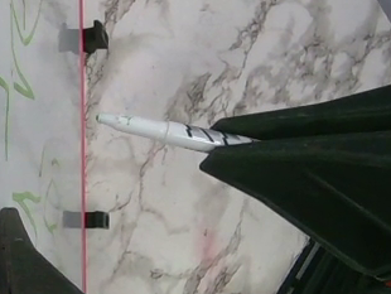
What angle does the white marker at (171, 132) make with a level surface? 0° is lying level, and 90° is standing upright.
36 degrees.
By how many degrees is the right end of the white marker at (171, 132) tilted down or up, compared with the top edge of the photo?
Down by 10 degrees.
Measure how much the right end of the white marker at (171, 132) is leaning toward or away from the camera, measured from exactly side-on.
Away by 4 degrees.
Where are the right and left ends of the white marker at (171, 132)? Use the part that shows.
(252, 147) and (96, 119)
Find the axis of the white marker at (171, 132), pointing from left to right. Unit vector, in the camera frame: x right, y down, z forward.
(0.97, 0.19, 0.11)
